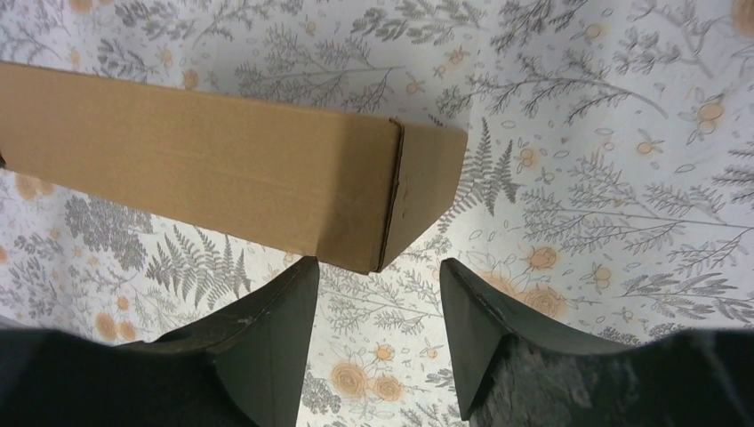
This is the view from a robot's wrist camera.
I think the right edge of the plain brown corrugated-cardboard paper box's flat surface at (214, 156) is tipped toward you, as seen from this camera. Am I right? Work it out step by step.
Normal (right, down, forward): x=-0.34, y=0.15, z=-0.93
Result: Yes.
